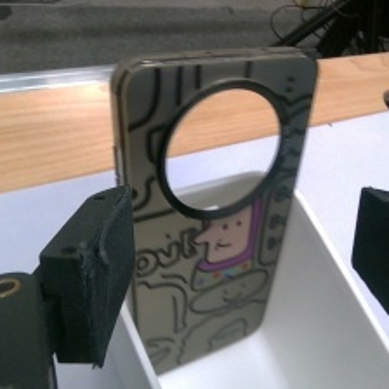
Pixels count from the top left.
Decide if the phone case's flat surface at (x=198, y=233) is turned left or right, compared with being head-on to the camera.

Right

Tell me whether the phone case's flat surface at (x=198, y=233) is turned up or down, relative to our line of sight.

Down

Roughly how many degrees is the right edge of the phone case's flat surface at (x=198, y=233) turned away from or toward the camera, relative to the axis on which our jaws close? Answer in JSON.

{"direction": "away", "degrees": 27}

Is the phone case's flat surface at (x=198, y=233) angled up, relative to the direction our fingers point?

No

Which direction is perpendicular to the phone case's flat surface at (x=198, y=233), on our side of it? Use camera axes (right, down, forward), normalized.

x=0.43, y=0.51, z=-0.75

